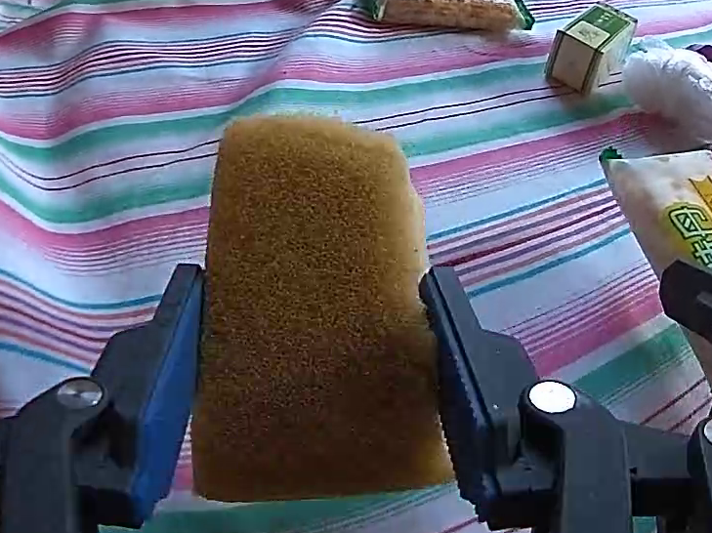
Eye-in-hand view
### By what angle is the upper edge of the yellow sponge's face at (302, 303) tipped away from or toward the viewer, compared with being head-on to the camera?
Away from the viewer by 14°

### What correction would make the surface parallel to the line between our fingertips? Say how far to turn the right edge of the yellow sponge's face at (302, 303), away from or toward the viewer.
Turn it away from the viewer by 2°

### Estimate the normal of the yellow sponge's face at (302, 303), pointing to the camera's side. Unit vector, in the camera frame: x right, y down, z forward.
x=0.04, y=-0.29, z=-0.96

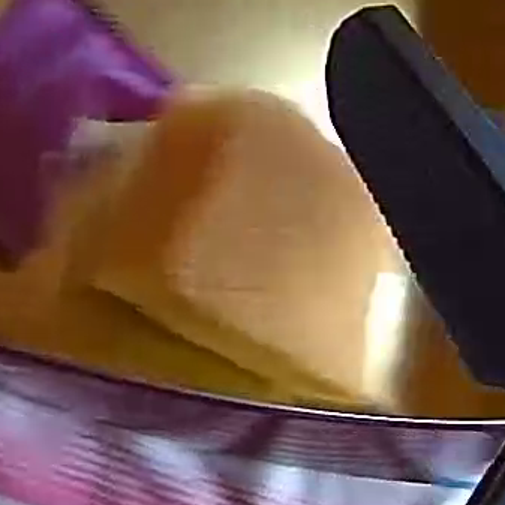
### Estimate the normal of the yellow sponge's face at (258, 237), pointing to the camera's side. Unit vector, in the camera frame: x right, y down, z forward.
x=0.47, y=-0.30, z=-0.83

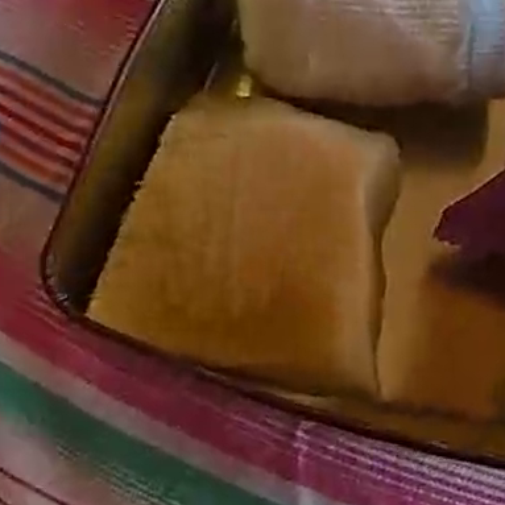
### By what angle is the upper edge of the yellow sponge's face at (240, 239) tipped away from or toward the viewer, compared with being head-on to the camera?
Away from the viewer by 27°

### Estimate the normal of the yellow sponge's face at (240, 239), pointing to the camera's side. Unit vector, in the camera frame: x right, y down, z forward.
x=-0.12, y=-0.43, z=-0.89

